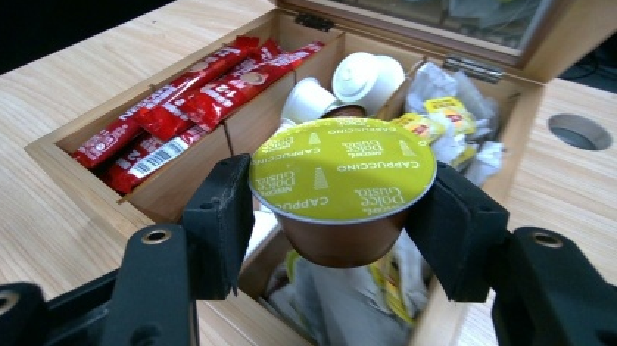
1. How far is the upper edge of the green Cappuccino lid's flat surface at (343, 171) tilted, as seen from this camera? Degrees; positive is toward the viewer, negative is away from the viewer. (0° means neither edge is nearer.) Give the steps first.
Normal (right, down, forward): (-0.13, -0.78, -0.62)
Result: -51
